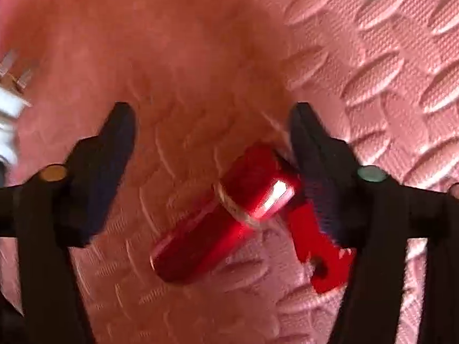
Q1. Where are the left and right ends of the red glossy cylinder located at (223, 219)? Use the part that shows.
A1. (160, 277) and (282, 157)

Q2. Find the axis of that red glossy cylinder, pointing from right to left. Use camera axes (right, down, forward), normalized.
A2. x=-0.63, y=0.72, z=0.31

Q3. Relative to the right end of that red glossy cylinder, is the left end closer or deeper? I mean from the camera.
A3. deeper

